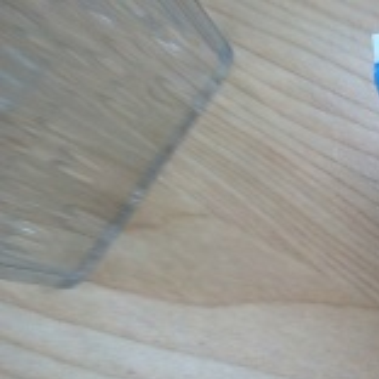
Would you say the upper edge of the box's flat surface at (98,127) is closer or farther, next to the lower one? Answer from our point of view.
Closer
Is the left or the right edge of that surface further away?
The right edge
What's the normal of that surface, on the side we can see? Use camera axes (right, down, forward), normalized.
(0.70, 0.45, -0.55)
